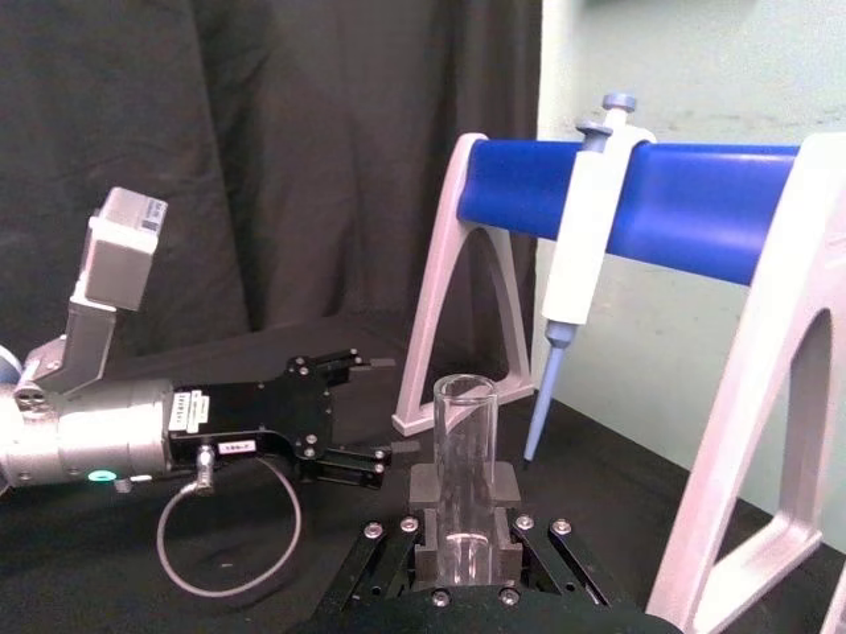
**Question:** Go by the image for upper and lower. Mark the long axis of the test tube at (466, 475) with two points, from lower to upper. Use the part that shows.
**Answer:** (466, 586) and (466, 374)

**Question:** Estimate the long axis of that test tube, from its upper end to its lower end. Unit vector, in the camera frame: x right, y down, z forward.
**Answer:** [0.01, 0.98, 0.19]

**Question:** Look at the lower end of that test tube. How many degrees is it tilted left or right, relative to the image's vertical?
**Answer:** 0 deg.

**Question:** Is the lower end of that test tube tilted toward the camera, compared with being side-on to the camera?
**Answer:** No.

